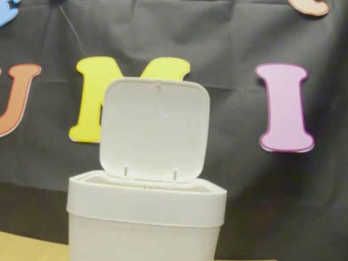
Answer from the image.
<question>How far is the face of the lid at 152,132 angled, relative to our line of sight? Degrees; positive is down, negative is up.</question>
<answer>-2</answer>
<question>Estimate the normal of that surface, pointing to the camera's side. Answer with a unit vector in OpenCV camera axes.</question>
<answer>x=0.05, y=-0.05, z=-1.00</answer>
